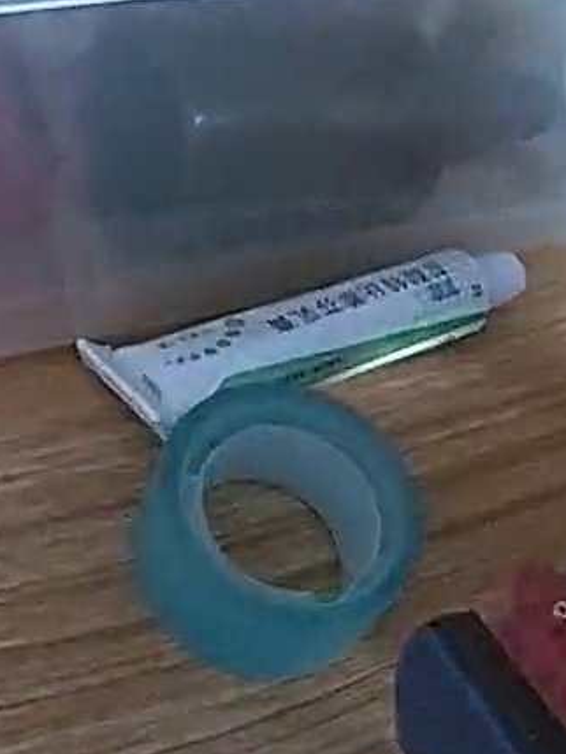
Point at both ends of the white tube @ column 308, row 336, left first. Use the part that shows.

column 90, row 397 and column 525, row 273

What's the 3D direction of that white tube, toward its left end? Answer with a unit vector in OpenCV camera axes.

x=-0.86, y=0.25, z=-0.45

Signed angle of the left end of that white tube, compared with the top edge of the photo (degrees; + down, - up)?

16

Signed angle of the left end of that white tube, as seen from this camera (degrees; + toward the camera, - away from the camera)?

30

